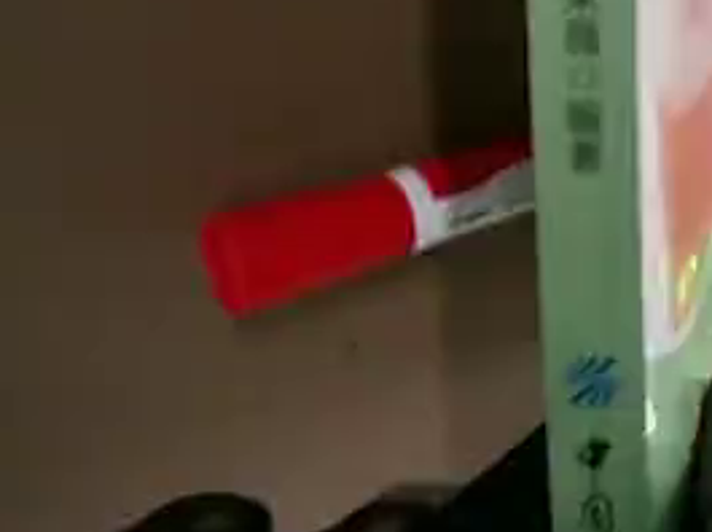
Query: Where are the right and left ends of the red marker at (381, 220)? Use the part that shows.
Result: (538, 171) and (208, 274)
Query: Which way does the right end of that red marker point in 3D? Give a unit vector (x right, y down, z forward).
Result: [0.87, -0.29, 0.41]
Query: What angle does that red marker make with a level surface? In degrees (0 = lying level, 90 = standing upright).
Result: 2 deg
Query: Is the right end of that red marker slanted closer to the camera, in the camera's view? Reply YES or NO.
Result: NO
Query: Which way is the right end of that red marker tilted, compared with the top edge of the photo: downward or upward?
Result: upward
